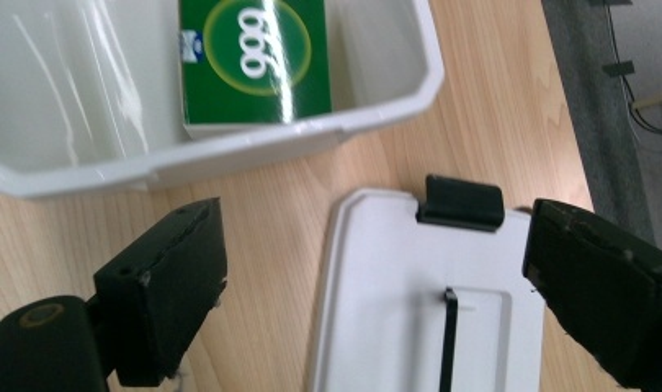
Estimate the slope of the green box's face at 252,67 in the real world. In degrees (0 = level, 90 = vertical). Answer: 4°
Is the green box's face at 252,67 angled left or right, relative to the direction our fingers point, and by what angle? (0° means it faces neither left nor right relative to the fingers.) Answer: Right by 12°
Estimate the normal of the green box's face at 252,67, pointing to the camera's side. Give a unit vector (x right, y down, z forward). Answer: [0.17, -0.03, -0.99]
